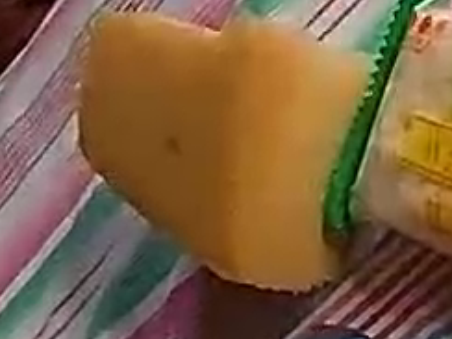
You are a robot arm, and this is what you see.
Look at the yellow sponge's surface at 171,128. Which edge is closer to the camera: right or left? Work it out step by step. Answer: Normal (right, down, forward): (-0.78, 0.02, -0.62)
Result: the right edge
